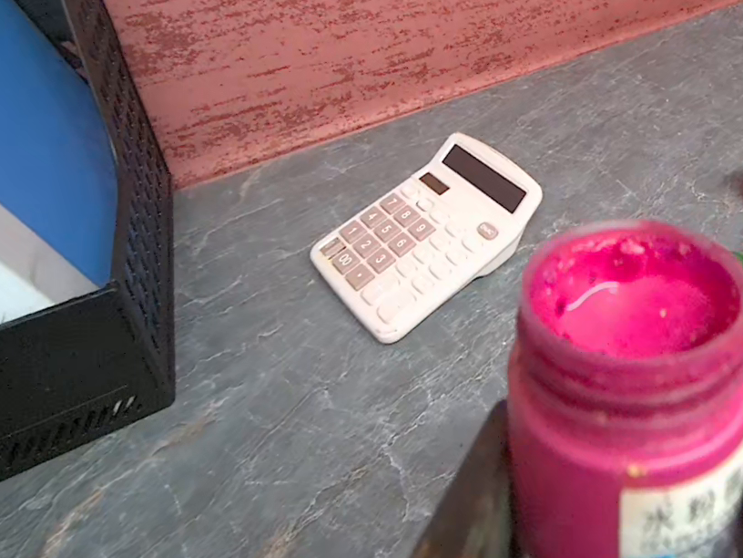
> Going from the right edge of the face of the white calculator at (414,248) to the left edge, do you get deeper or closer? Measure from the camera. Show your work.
Normal (right, down, forward): x=-0.36, y=-0.64, z=-0.69
Result: Deeper.
